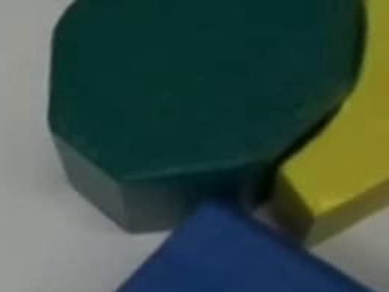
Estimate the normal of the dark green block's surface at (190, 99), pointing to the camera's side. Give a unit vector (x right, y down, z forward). (-0.05, -0.03, -1.00)
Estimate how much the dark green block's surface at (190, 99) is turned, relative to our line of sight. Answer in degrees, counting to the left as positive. 3
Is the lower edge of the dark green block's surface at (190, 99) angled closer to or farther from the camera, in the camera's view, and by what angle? 3 deg closer to the camera
